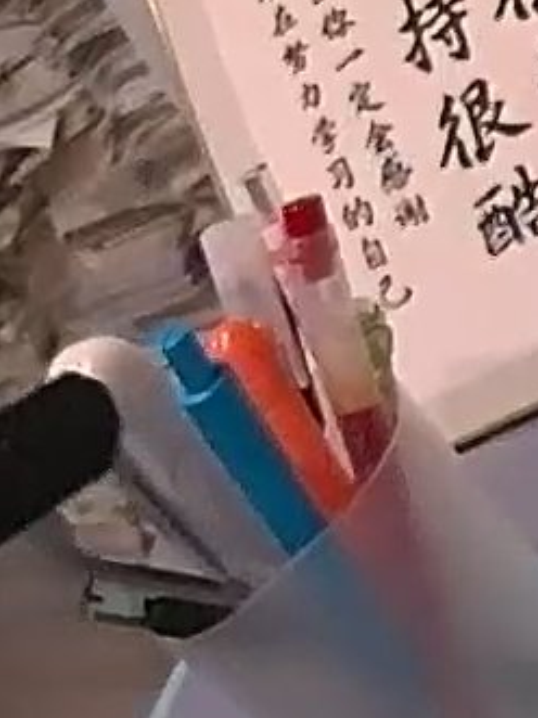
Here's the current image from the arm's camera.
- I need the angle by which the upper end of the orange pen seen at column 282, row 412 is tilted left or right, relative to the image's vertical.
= left by 32 degrees
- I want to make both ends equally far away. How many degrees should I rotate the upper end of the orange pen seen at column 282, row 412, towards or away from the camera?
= turn it away from the camera by 26 degrees
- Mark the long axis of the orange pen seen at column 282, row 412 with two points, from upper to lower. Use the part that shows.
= column 223, row 312 and column 345, row 511
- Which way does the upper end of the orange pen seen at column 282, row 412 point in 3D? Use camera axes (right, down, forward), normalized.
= x=-0.50, y=-0.77, z=-0.40
